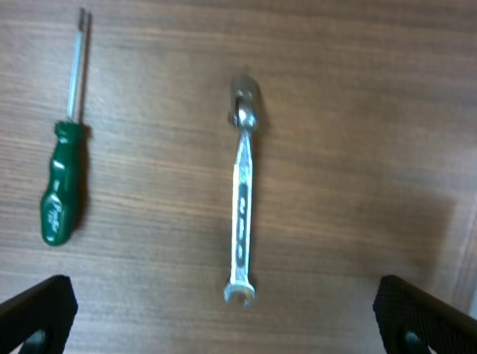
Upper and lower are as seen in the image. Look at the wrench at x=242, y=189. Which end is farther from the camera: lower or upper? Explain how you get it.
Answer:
Ends: upper x=247, y=75; lower x=238, y=305
Axis, lower to upper (right, down, forward): [0.03, -0.96, -0.27]
Result: Lower.
